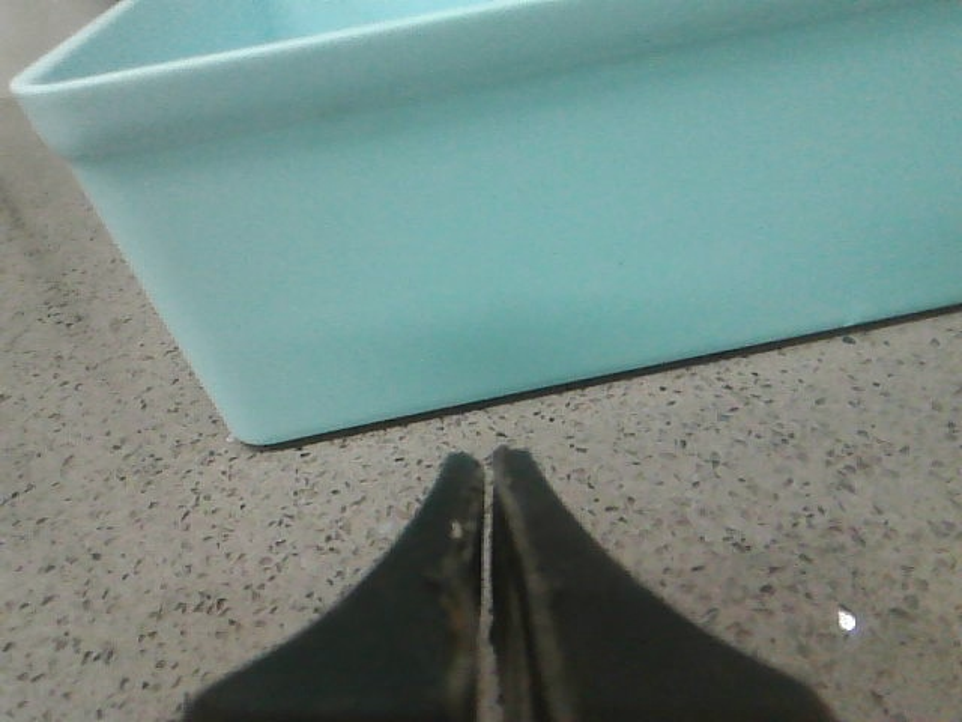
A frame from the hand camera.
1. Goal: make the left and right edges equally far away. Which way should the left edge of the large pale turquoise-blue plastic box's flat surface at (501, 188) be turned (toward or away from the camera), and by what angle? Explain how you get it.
Normal (right, down, forward): (0.14, 0.65, -0.75)
Result: Turn it away from the camera by 11 degrees.
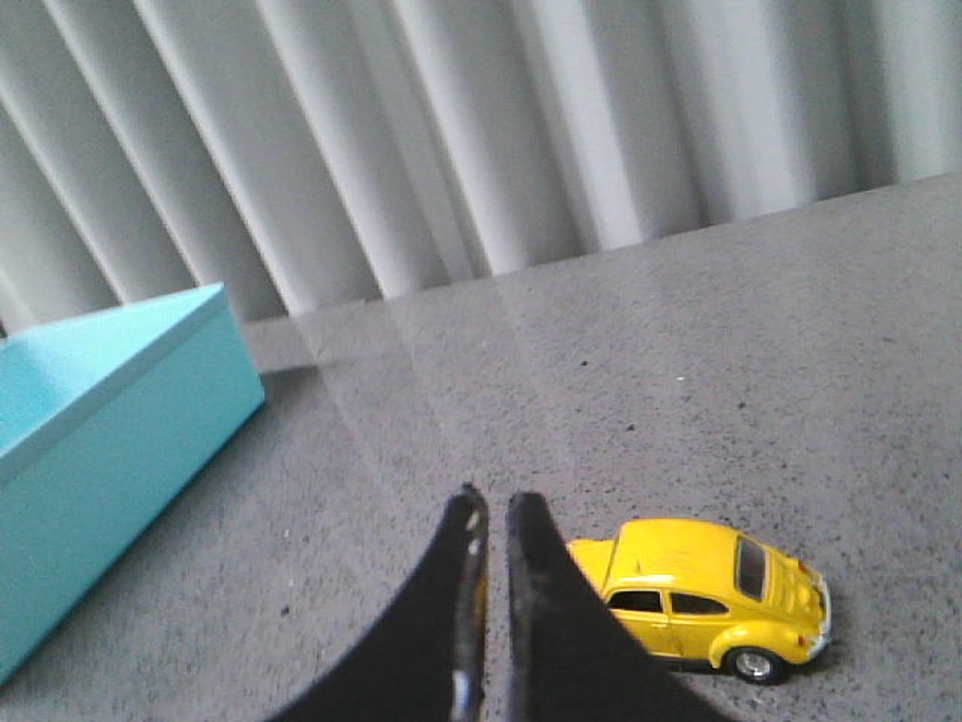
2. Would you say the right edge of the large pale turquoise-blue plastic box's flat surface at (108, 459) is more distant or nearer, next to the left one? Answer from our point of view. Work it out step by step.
Normal (right, down, forward): (0.93, -0.08, -0.36)
Result: More distant.
